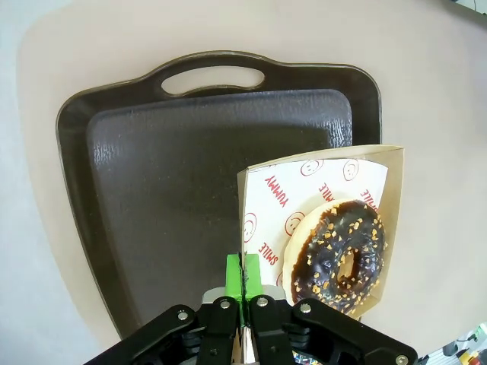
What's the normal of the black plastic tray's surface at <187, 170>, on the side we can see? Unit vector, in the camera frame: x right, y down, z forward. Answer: [0.08, 0.25, -0.97]
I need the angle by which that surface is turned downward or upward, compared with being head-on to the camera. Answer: 12 degrees downward.
